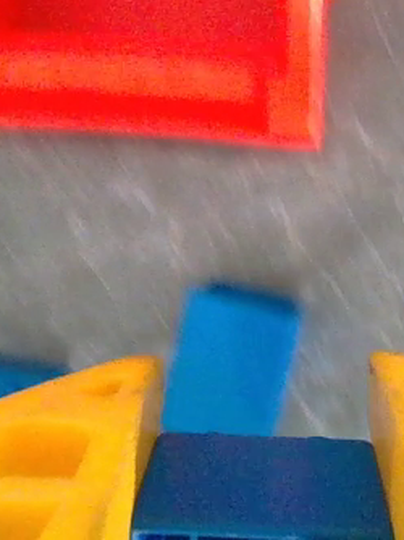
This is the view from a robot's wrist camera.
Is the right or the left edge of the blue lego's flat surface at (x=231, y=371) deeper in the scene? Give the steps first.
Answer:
Normal (right, down, forward): [-0.22, 0.06, -0.97]
Result: The left edge.
